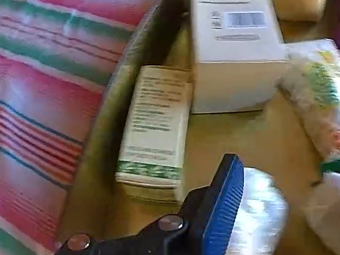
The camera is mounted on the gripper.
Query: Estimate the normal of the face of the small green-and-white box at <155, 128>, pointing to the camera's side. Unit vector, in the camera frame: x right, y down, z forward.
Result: [-0.07, -0.49, -0.87]
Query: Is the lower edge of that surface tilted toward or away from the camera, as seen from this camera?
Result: Toward the camera
